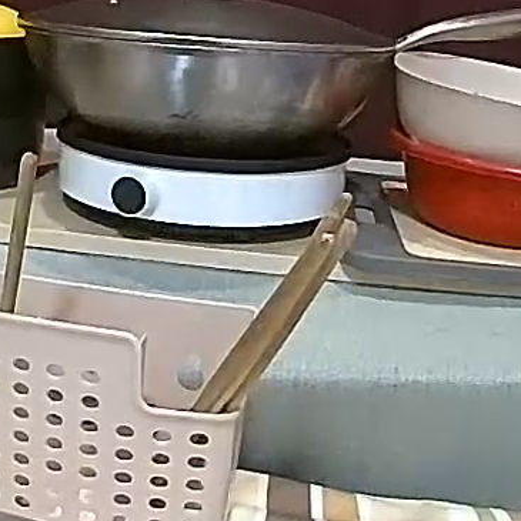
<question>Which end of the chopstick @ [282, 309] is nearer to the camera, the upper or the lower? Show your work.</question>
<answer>Ends: lower [205, 416]; upper [357, 201]
Axis, upper to lower (right, down, forward): (-0.43, 0.67, 0.60)
Result: upper</answer>
